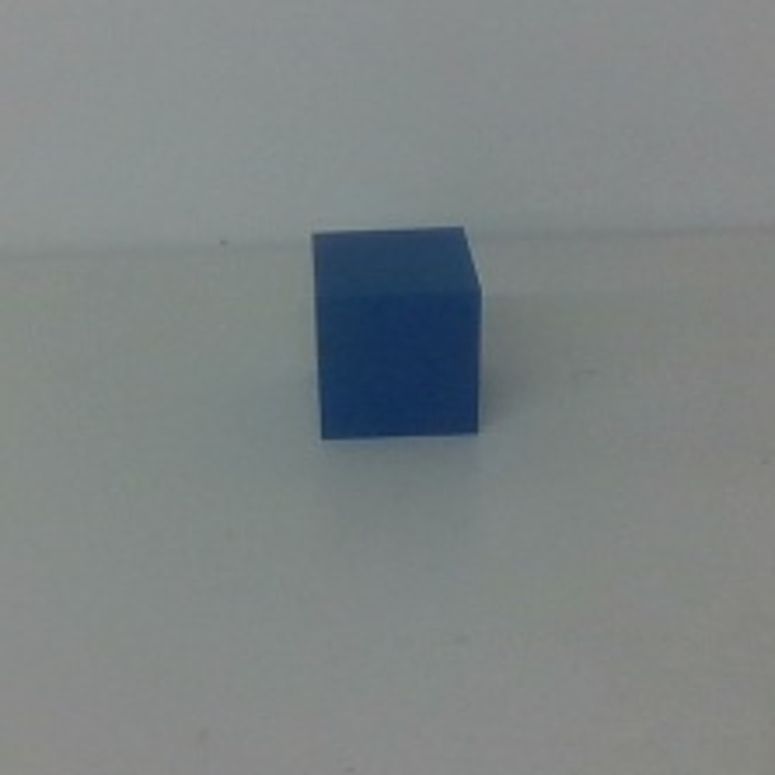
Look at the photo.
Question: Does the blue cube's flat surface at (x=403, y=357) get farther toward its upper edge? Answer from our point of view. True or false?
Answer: False.

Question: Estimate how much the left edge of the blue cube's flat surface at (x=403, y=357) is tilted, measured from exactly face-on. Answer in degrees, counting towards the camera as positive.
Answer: 2

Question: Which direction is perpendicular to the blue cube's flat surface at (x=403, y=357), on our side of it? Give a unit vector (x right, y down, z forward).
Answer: [0.03, 0.55, -0.84]

